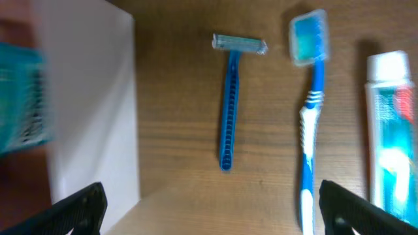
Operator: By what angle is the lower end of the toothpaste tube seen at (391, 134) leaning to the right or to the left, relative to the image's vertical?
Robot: 1 degree right
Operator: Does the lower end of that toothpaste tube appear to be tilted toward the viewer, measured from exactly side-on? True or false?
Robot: False
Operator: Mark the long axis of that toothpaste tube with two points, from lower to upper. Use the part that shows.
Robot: (394, 221) and (389, 52)
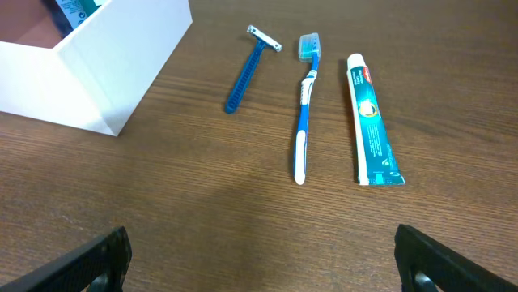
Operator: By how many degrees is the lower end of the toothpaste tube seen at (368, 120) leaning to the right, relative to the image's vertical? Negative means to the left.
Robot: 12
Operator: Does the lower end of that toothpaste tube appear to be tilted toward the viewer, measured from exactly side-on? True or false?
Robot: True
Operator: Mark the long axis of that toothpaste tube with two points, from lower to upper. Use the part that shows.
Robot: (381, 187) and (354, 53)
